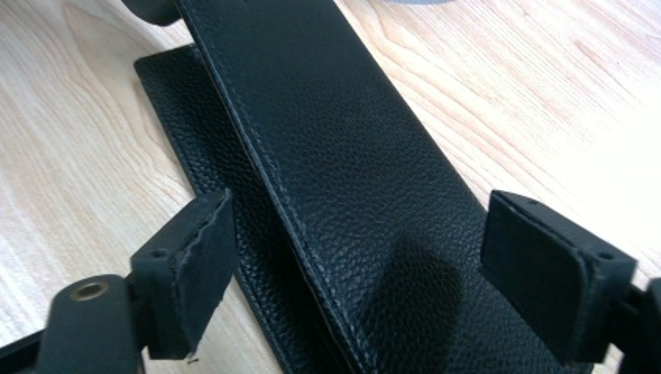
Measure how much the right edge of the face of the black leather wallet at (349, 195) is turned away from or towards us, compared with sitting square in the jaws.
Away by 17°
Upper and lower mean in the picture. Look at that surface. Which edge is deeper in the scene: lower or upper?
Upper
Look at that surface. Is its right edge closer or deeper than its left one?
Deeper
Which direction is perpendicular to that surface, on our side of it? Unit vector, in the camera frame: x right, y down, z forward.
x=0.30, y=-0.42, z=-0.86
